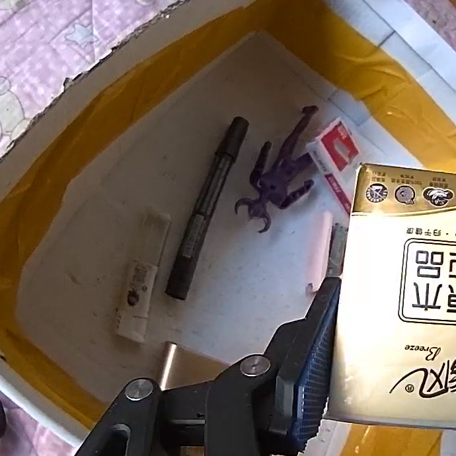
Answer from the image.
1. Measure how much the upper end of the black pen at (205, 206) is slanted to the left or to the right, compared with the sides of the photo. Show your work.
Ends: upper (242, 117); lower (174, 298)
Result: 21 deg right.
